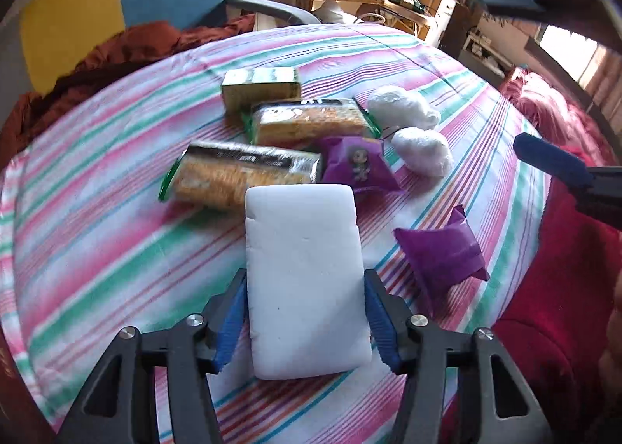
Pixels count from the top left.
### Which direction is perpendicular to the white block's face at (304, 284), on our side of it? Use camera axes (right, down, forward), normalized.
x=0.12, y=-0.31, z=-0.94

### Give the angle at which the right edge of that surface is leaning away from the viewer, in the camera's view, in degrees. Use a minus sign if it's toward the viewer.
5

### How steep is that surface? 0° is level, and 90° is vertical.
9 deg.

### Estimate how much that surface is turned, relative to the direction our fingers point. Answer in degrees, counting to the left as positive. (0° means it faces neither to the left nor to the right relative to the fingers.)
-6

